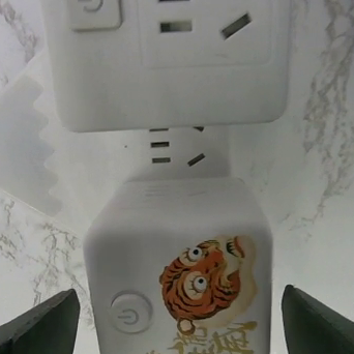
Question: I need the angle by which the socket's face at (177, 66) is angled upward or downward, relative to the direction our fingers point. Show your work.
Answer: Normal (right, down, forward): [-0.04, 0.20, -0.98]
Fingers: [0.01, -0.64, 0.76]
Result: Up by 28°

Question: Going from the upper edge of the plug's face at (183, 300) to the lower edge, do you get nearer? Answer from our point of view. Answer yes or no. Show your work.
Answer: Normal (right, down, forward): [-0.05, 0.19, -0.98]
Result: No

